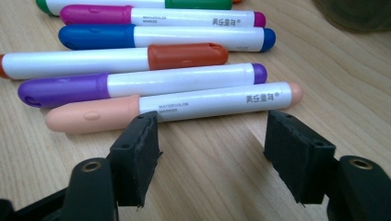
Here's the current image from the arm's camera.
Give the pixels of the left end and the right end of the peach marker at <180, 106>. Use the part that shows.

<45, 121> and <302, 92>

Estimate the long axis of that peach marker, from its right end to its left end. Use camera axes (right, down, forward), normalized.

(-0.99, 0.12, -0.07)

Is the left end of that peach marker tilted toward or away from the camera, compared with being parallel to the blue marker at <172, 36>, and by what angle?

toward the camera by 1°

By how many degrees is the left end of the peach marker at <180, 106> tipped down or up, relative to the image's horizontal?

down by 7°

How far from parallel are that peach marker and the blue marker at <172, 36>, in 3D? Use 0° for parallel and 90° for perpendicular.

7°

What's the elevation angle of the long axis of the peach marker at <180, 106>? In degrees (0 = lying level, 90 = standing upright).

1°

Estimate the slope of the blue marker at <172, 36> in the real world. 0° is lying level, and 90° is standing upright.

1°

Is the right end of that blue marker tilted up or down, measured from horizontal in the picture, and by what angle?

down by 1°

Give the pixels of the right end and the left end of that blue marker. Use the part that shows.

<275, 38> and <57, 35>

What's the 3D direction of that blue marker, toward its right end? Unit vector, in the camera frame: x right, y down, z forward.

(1.00, 0.00, 0.06)

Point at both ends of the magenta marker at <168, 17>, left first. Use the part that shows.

<60, 15> and <264, 19>

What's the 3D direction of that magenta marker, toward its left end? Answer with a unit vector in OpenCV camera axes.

(-1.00, 0.01, -0.06)

